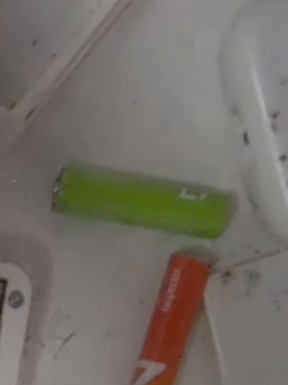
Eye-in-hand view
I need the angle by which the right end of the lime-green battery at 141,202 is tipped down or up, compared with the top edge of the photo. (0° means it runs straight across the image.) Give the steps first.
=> Ends: right 231,220; left 55,185
Result: Down by 11°
